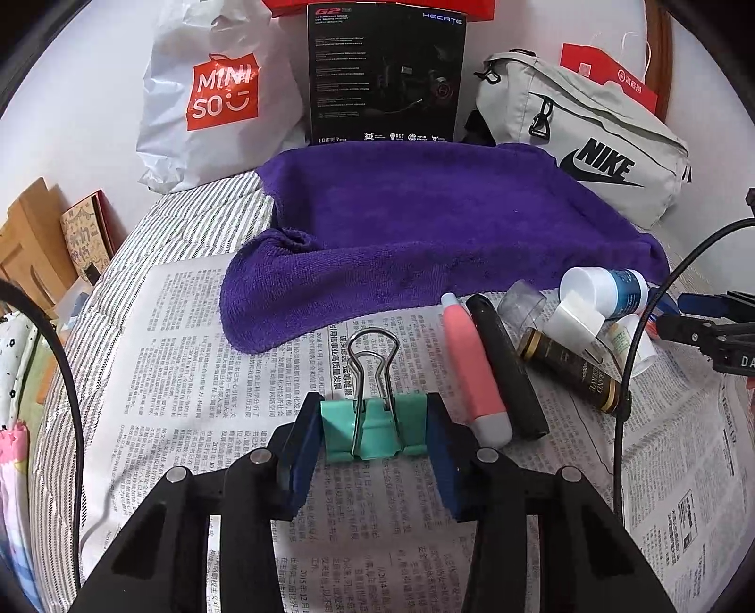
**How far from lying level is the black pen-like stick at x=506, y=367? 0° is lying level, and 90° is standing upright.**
2°

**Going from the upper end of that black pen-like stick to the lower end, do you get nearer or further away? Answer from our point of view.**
nearer

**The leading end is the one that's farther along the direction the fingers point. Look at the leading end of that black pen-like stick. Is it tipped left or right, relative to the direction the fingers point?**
left

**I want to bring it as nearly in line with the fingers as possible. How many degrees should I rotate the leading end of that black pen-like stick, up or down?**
turn it 37° down

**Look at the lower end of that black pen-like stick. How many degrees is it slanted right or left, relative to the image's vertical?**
22° right

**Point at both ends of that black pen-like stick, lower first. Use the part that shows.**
x=533, y=441 and x=474, y=295

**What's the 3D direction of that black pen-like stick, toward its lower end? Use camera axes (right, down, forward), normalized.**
(0.15, 0.74, -0.65)

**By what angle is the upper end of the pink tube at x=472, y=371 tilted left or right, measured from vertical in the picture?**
18° left

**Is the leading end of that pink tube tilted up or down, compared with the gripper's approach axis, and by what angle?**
36° up

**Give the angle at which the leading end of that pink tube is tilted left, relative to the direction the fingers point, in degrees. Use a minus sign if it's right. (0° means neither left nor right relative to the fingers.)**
8

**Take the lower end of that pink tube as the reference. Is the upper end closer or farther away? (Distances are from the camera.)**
farther away

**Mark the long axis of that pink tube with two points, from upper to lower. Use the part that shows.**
x=444, y=294 and x=495, y=449

